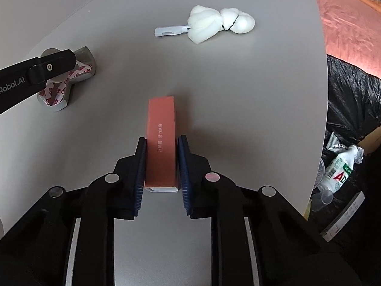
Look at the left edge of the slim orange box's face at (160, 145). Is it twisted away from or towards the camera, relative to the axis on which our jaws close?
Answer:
away
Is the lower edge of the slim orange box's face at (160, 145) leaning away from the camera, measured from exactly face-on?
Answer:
no
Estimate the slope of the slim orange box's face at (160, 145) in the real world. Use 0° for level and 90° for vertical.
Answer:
5 degrees
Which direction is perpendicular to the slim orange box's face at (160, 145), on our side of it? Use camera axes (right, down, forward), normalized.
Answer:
(-0.03, -0.38, -0.93)
